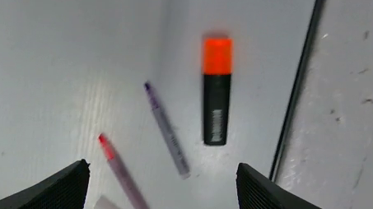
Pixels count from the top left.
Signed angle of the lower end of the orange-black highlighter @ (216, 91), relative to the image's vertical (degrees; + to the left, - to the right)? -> 2
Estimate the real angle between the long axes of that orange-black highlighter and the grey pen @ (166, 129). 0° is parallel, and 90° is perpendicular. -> 23 deg.
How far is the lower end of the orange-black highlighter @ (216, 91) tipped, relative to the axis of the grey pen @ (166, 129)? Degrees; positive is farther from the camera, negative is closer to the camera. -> -1
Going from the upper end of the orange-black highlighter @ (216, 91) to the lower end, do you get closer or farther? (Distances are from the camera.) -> Farther.
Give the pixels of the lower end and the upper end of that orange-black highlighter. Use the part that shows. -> (214, 145) and (219, 35)
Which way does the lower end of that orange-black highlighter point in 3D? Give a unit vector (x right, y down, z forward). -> x=-0.01, y=0.98, z=0.18
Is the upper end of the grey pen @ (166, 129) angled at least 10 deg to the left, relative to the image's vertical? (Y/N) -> Y
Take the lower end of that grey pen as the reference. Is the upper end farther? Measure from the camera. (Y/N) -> N
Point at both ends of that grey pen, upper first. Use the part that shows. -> (145, 82) and (187, 177)
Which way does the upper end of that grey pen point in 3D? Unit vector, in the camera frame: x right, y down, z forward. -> x=-0.38, y=-0.91, z=-0.16
